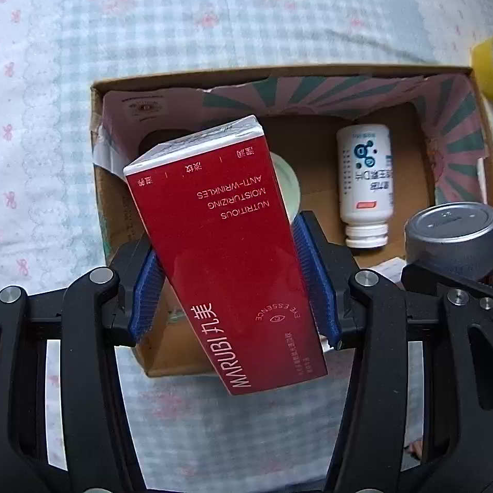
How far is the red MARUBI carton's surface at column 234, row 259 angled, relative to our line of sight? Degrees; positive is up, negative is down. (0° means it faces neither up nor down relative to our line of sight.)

-30

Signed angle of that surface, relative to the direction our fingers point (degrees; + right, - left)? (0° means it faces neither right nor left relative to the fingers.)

-1

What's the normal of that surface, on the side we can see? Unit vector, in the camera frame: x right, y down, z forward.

x=0.02, y=0.46, z=-0.89

